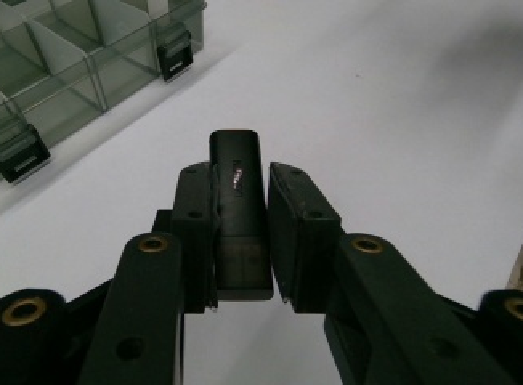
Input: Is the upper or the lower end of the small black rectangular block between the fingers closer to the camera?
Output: lower
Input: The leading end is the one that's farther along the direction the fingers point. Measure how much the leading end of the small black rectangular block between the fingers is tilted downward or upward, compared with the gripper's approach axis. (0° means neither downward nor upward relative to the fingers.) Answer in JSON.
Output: {"direction": "up", "degrees": 46}
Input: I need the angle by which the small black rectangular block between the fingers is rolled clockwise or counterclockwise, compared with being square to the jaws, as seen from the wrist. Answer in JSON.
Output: {"direction": "CCW", "degrees": 4}
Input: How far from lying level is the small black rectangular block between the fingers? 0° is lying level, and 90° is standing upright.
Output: 9 degrees
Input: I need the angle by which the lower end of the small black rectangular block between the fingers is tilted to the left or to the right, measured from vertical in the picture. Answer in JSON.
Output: {"direction": "right", "degrees": 5}
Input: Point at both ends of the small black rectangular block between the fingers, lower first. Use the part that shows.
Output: (246,300) and (232,129)
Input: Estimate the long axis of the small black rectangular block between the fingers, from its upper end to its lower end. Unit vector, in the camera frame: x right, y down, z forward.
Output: [0.10, 0.89, -0.44]
